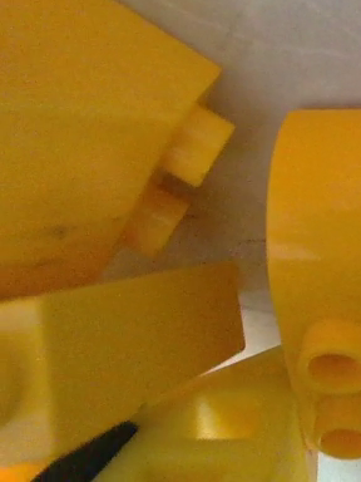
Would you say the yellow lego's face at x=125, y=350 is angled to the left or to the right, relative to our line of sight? right
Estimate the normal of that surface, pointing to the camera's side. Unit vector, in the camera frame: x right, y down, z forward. [0.81, -0.06, -0.58]
